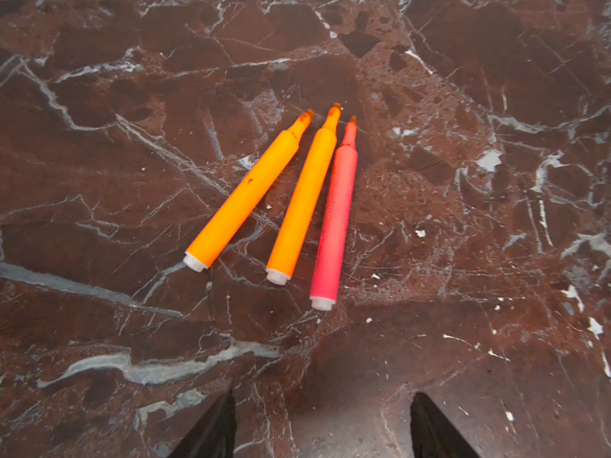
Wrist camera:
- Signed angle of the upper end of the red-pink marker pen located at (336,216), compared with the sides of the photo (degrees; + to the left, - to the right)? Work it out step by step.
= Ends: upper (352,116); lower (321,310)
Result: -9
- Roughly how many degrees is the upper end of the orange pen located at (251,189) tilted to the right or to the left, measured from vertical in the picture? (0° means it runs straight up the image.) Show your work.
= Ends: upper (312,110); lower (190,268)
Result: 38° right
